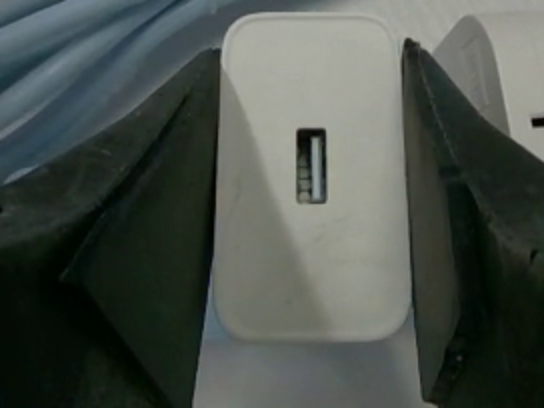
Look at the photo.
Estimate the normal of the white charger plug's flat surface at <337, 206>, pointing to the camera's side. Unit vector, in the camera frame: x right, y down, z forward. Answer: (-0.02, -0.07, -1.00)
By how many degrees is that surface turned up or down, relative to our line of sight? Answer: up by 4°
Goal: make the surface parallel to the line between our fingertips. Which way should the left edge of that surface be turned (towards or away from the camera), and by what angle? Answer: turn it away from the camera by 4°
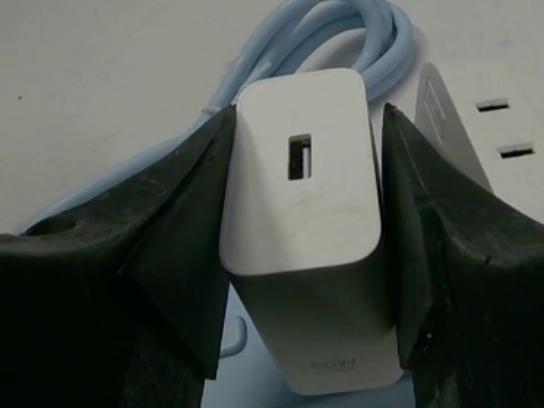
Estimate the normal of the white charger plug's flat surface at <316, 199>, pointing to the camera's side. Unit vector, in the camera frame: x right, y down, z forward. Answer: (-0.10, -0.55, -0.83)
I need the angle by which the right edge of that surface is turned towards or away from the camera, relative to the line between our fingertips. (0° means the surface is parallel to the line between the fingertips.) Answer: towards the camera by 1°
